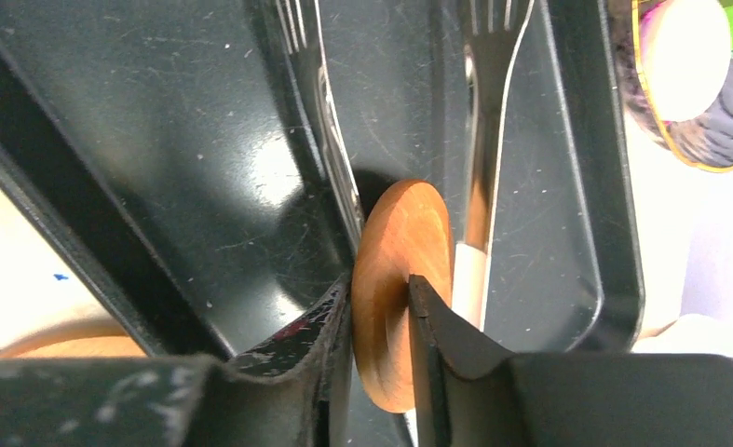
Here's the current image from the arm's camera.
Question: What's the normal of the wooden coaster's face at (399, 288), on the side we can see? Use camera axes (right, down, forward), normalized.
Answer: (0.83, -0.02, -0.56)

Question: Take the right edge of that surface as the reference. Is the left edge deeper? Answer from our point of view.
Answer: no

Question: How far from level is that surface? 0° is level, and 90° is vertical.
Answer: 32°

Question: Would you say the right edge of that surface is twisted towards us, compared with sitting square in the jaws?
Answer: no

